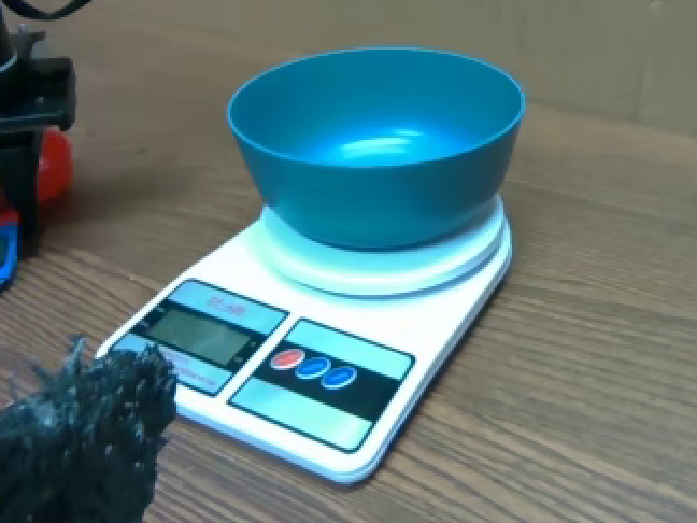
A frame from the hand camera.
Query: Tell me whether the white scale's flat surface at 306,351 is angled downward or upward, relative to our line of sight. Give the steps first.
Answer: Normal (right, down, forward): x=-0.12, y=-0.75, z=-0.65
Result: Upward.
